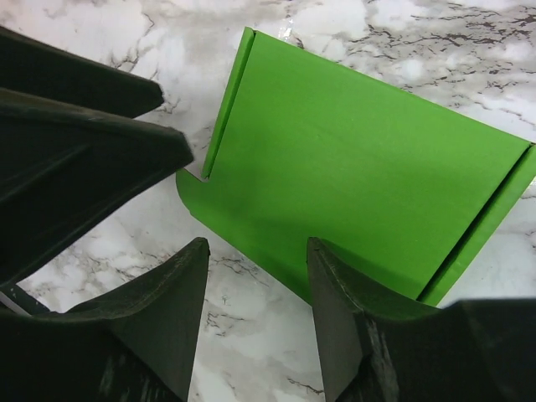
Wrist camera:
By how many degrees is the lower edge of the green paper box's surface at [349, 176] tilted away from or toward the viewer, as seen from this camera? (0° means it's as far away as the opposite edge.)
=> 3 degrees away
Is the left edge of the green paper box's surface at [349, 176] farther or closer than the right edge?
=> farther
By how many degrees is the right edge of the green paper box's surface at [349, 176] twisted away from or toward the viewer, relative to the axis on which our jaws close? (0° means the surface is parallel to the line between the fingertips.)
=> 32 degrees toward
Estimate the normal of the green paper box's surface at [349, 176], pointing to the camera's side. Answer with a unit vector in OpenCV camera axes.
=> x=-0.53, y=0.12, z=-0.84
